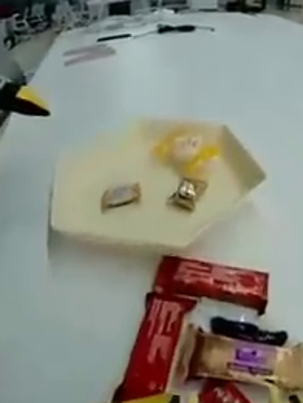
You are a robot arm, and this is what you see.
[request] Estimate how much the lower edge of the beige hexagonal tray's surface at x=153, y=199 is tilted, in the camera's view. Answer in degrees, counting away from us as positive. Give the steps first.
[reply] Normal (right, down, forward): [-0.13, -0.76, -0.64]
Result: -50
